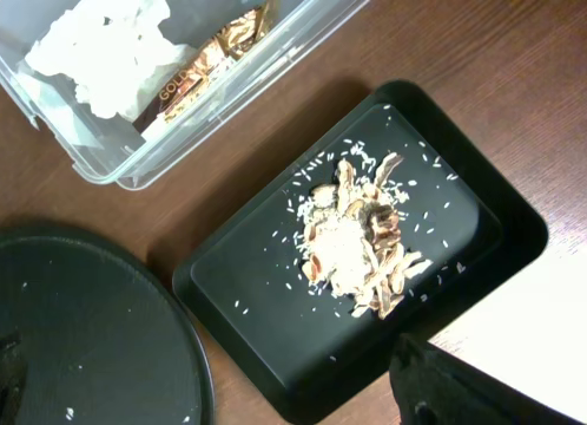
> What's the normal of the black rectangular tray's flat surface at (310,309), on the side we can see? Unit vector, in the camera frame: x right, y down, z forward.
[0.06, 0.04, -1.00]
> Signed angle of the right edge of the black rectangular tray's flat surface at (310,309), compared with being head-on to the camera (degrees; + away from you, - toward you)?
6
